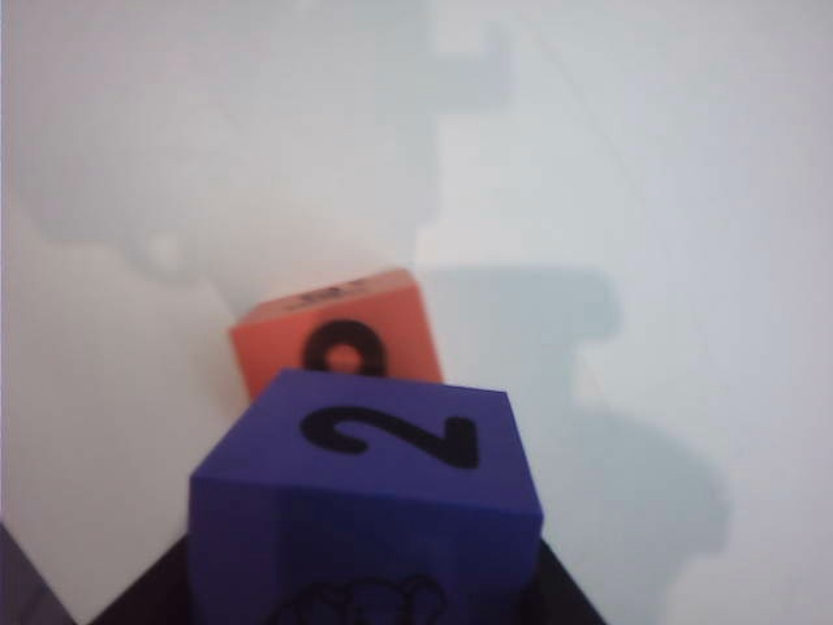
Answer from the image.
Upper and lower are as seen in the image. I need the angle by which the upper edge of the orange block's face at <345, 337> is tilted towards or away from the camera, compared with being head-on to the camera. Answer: 10 degrees towards
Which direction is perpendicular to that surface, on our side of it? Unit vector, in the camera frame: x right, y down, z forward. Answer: [0.10, 0.12, -0.99]
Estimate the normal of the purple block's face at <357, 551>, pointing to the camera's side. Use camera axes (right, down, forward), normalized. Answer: [-0.01, 0.19, -0.98]
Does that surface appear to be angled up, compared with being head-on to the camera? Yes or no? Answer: no
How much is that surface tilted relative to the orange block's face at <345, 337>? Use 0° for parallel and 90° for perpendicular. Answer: 7 degrees
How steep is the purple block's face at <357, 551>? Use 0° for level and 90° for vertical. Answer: 5 degrees
